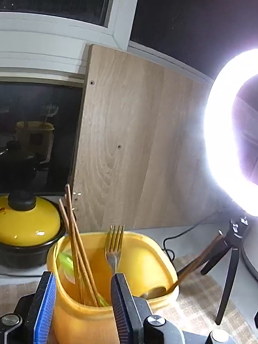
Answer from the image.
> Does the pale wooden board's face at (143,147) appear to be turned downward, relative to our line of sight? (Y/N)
Y
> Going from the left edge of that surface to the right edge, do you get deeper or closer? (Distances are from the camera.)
deeper
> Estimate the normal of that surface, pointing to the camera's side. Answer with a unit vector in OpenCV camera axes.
(0.49, 0.30, -0.82)
